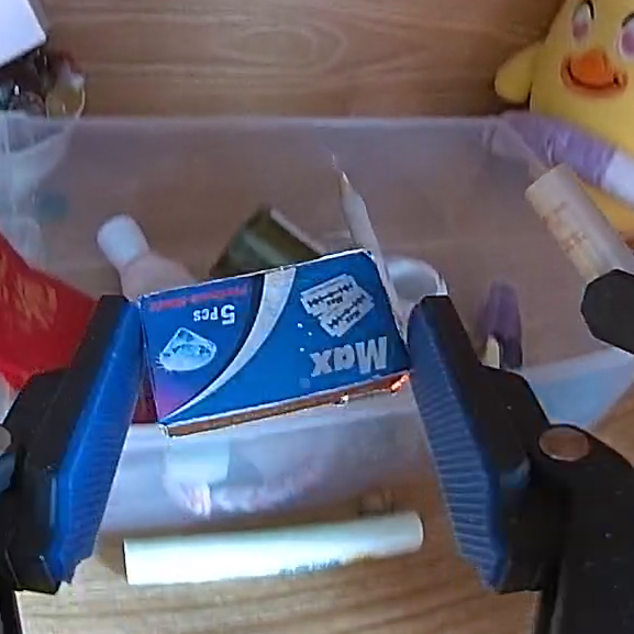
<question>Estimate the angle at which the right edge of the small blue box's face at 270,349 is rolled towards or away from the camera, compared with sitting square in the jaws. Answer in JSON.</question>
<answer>{"direction": "none", "degrees": 0}</answer>
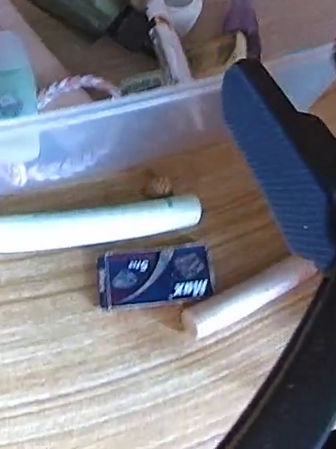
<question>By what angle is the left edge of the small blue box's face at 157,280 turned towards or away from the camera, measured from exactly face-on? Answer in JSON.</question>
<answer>{"direction": "towards", "degrees": 17}</answer>
